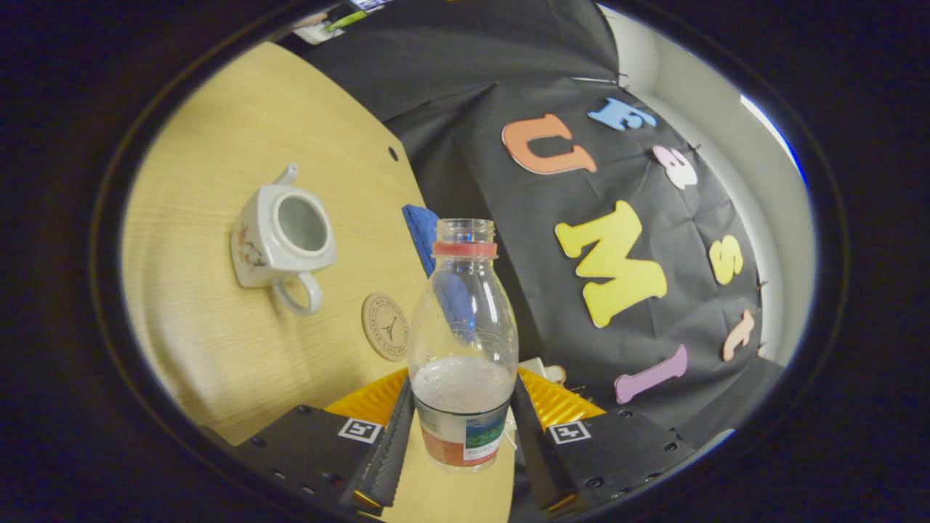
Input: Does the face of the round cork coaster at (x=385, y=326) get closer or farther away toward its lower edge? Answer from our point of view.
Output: closer
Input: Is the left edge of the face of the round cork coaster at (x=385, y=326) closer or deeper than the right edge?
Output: closer
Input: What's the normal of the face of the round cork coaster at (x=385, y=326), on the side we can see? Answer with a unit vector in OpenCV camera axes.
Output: x=0.87, y=-0.45, z=-0.18
